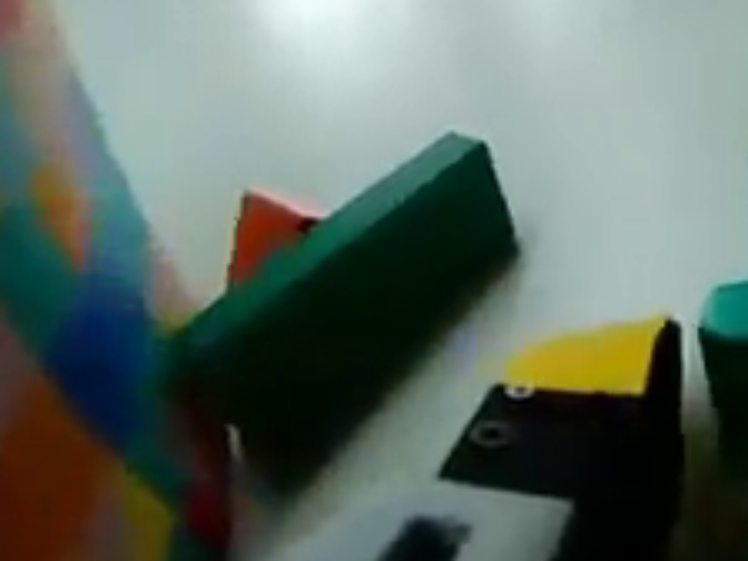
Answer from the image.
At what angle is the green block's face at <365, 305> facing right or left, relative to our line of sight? right by 36°
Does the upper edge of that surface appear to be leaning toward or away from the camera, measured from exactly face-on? toward the camera
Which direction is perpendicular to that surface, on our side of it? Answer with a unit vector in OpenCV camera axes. x=0.57, y=0.29, z=-0.77
